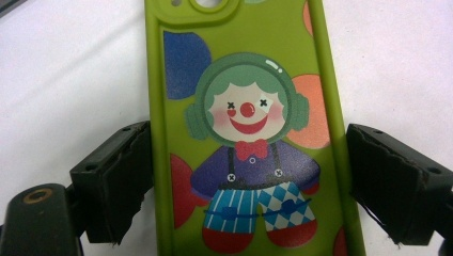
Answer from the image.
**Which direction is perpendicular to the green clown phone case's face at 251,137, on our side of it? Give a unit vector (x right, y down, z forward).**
(0.01, -0.15, -0.99)

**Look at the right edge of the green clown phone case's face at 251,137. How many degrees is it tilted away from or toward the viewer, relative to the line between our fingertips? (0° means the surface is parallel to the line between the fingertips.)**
0 degrees

